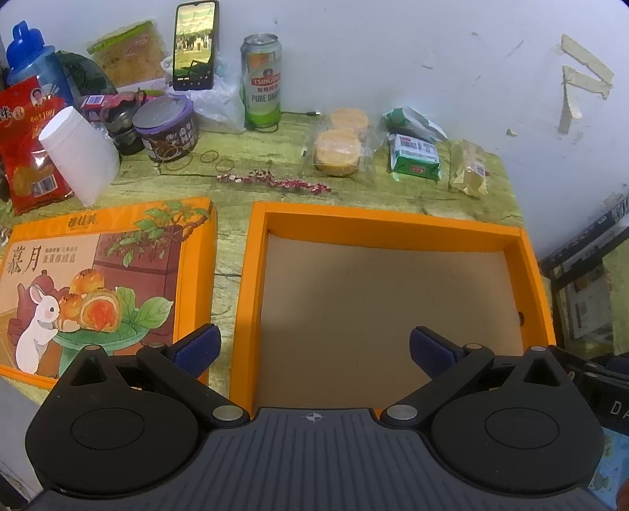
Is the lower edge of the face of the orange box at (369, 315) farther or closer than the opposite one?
closer
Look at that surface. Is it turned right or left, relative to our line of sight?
right
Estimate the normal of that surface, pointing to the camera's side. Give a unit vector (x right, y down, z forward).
x=0.08, y=-0.47, z=-0.88
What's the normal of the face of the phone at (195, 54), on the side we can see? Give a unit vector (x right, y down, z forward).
x=-0.03, y=0.62, z=-0.79
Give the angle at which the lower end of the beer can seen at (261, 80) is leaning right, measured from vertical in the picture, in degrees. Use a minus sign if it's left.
4
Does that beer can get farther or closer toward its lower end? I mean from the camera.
farther
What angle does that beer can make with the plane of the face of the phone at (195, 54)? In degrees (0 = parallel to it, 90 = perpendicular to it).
21°
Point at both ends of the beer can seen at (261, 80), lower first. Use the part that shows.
(265, 127) and (258, 33)
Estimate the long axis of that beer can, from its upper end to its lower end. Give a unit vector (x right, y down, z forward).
x=-0.04, y=0.51, z=0.86
